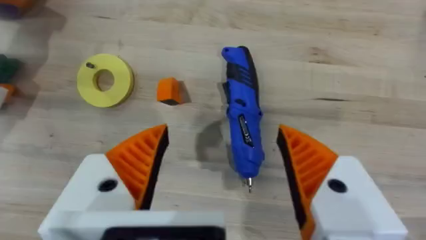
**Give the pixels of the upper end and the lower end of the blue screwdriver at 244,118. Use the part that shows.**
239,45 and 250,192

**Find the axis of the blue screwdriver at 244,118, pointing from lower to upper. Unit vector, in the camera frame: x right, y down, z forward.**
x=-0.07, y=-1.00, z=0.05

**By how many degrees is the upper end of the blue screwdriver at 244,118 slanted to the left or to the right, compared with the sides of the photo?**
4° left

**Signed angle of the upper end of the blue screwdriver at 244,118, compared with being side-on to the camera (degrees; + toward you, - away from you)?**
-3

